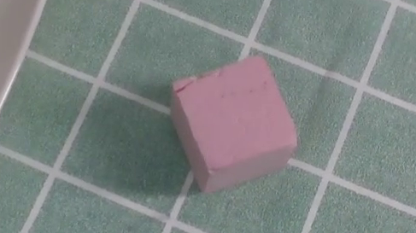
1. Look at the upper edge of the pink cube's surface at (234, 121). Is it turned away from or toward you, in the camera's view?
away from me
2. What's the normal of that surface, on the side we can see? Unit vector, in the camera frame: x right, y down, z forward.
[0.08, -0.34, -0.94]
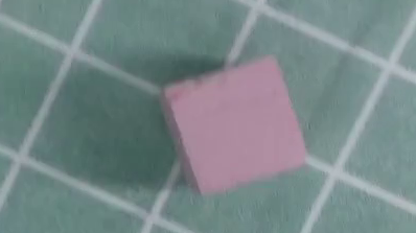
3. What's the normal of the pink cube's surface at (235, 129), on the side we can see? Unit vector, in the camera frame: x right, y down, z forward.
[0.12, -0.05, -0.99]
